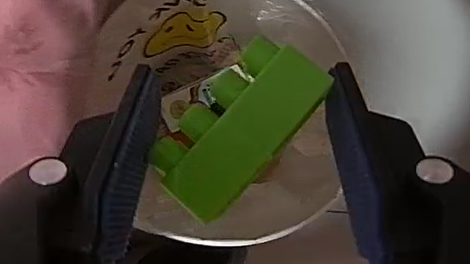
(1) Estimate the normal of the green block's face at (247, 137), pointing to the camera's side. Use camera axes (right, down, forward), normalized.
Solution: (0.08, -0.01, -1.00)
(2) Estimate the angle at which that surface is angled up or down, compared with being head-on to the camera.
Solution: 0°.
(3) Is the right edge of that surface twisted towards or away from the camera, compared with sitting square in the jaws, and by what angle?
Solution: Away by 5°.
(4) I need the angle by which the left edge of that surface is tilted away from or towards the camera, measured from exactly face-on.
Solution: Towards by 6°.
